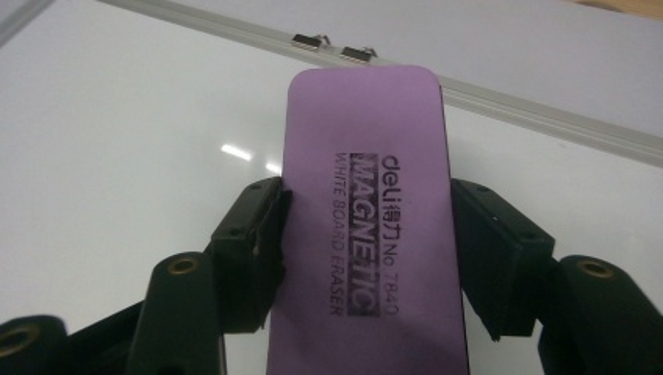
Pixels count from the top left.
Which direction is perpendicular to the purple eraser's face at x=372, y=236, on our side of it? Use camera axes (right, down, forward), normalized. [-0.11, -0.30, -0.95]
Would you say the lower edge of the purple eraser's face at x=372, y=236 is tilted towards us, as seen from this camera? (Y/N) Y
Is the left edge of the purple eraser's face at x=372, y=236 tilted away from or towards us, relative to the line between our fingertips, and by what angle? away by 7 degrees
